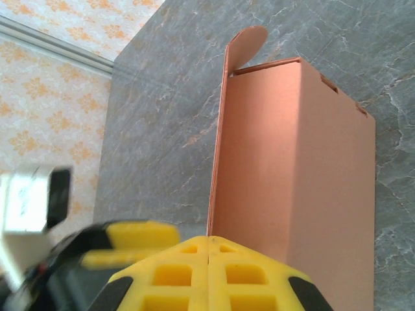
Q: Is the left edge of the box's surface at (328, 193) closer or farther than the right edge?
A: Closer.
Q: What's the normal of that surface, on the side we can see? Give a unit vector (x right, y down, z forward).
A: (0.63, -0.02, -0.77)
